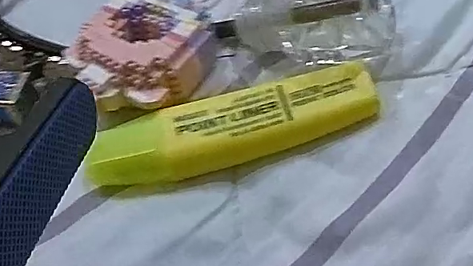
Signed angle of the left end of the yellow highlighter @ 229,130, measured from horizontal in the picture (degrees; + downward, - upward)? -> 16
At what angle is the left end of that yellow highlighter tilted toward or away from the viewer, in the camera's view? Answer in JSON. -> {"direction": "away", "degrees": 2}
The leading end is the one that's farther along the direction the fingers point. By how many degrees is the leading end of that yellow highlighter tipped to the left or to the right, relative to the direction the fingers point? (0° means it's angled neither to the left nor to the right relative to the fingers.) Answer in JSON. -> {"direction": "right", "degrees": 74}
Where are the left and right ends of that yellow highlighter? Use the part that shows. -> 84,166 and 373,83
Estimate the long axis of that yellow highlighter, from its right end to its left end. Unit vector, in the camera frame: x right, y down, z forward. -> (-0.96, 0.29, 0.02)
